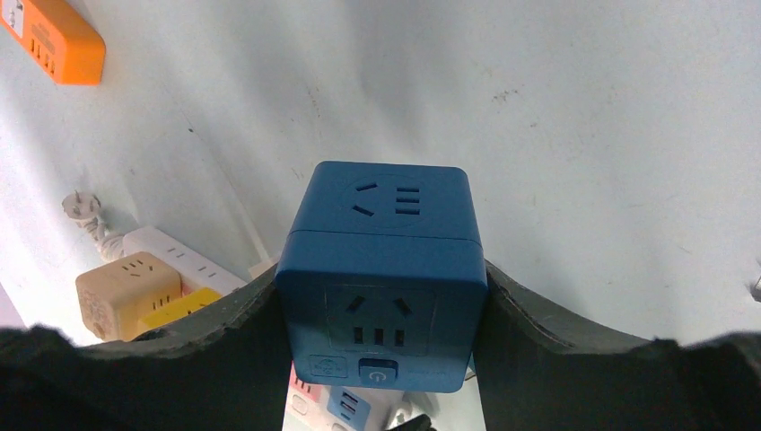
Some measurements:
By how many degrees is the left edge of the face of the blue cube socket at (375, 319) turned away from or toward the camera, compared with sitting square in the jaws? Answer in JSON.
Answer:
{"direction": "away", "degrees": 3}
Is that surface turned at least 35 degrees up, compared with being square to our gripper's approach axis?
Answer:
No.
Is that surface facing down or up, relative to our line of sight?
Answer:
Down.
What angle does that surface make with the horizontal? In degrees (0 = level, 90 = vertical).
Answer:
28 degrees.
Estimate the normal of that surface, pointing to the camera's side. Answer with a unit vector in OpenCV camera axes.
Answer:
(-0.07, 0.57, -0.82)
